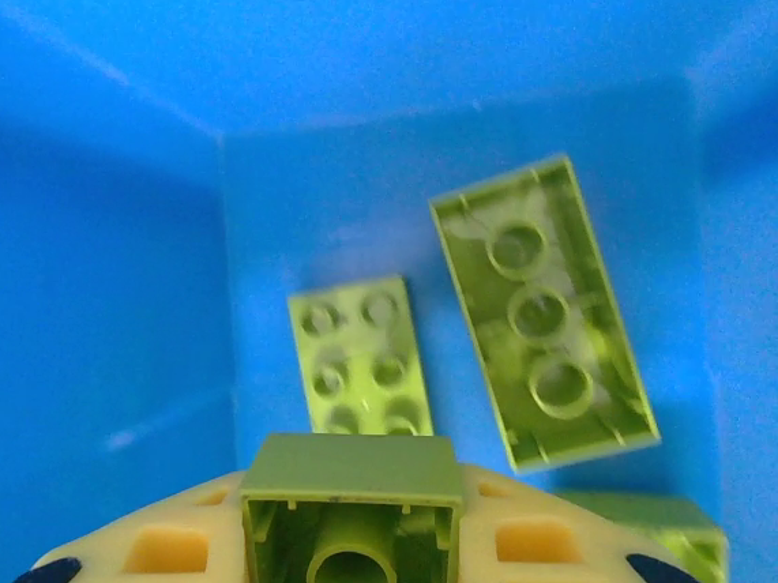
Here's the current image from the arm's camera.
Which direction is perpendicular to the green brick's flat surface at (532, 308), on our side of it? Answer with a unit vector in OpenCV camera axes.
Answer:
x=-0.10, y=0.02, z=-0.99
